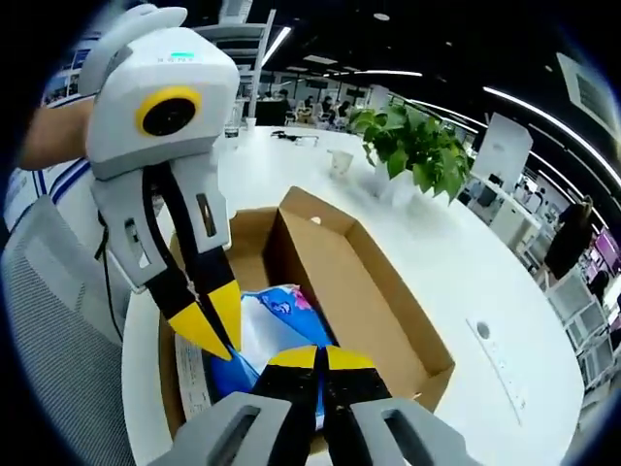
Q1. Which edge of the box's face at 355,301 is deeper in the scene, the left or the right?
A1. the right edge

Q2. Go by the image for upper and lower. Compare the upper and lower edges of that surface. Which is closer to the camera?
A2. the lower edge

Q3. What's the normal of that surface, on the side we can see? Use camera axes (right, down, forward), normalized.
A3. (0.60, -0.72, -0.36)

